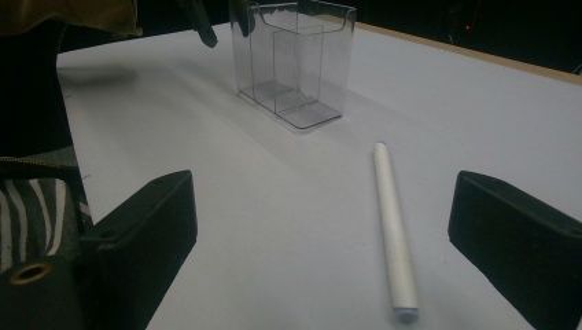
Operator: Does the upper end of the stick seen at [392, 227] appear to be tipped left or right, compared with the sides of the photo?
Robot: Left
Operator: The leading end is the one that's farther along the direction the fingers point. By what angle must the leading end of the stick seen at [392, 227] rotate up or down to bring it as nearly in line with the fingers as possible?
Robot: Turn it down by 19 degrees
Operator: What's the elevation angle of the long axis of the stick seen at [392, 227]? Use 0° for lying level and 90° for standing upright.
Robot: 0 degrees
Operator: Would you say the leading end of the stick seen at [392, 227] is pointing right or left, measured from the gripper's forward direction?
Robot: Right
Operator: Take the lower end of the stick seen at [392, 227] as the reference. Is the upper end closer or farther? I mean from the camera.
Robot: Farther
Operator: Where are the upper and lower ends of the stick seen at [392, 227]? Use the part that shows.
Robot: [378, 143] and [407, 323]
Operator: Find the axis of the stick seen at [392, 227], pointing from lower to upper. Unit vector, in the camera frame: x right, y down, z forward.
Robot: x=0.14, y=-0.60, z=0.79
